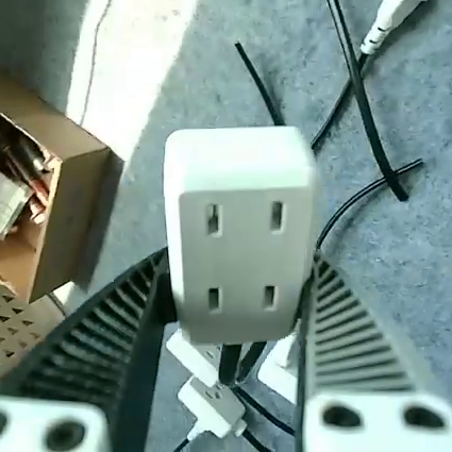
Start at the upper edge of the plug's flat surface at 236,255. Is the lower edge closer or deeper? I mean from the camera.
Deeper
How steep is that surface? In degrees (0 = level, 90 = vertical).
38 degrees
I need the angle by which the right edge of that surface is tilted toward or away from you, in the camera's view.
Away from me by 5 degrees
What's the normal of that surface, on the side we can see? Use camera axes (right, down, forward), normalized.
(0.05, 0.59, -0.80)
